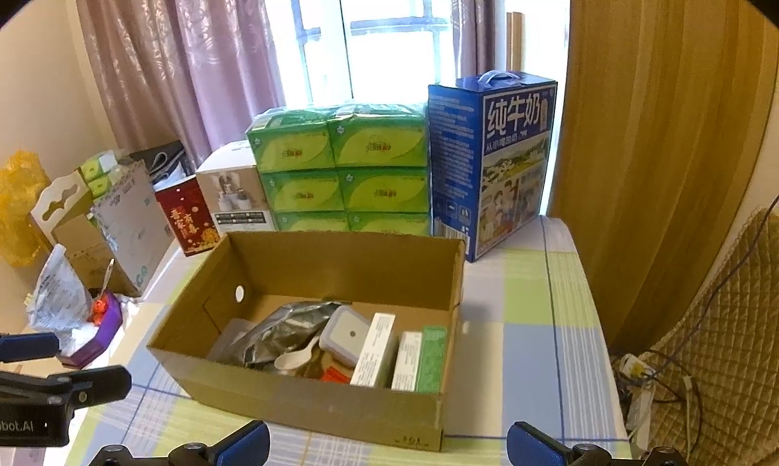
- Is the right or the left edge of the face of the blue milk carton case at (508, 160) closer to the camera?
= left
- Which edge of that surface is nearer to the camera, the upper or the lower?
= upper
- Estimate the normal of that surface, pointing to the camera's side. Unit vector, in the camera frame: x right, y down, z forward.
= x=0.66, y=0.38, z=-0.65
